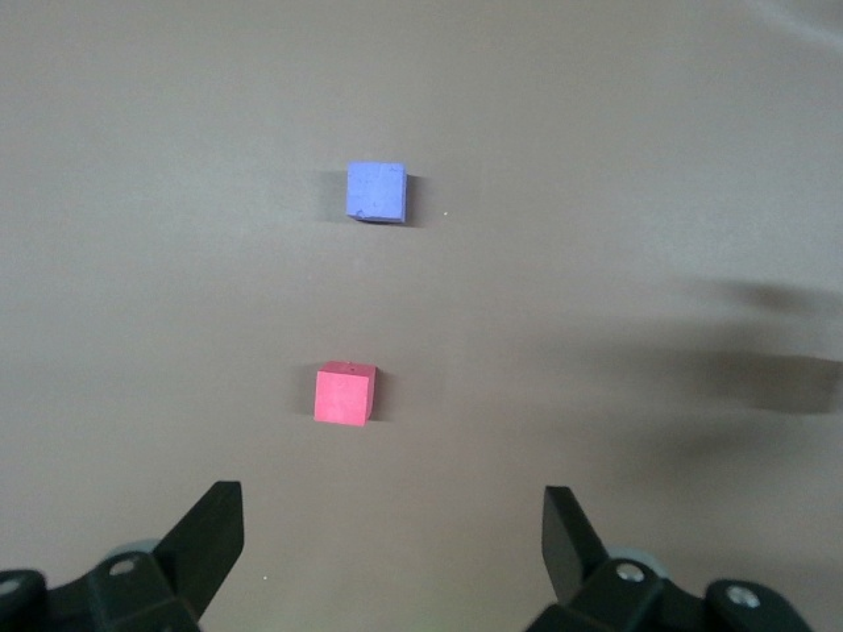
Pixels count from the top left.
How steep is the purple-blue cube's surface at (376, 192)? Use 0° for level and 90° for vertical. 6°
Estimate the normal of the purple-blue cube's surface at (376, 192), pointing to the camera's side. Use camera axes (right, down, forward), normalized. (0.07, 0.12, -0.99)
